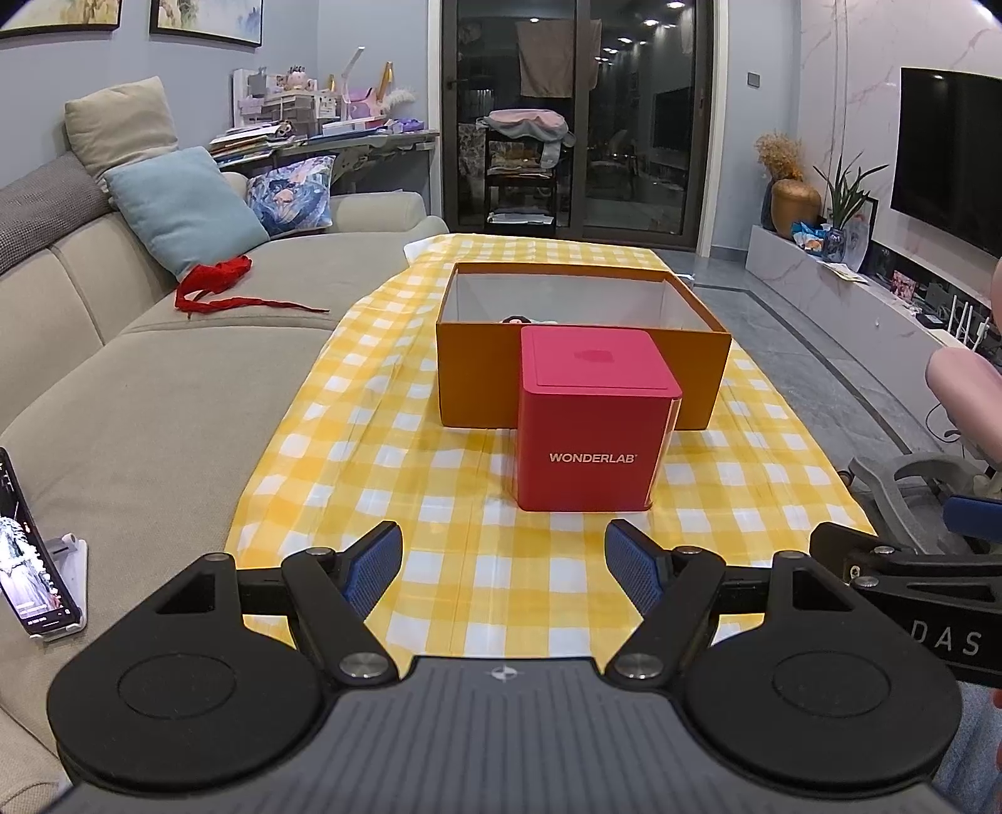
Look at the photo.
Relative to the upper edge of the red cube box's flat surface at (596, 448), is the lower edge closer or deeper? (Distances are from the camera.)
deeper
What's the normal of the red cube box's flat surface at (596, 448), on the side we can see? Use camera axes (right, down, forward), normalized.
(-0.03, 0.53, -0.85)
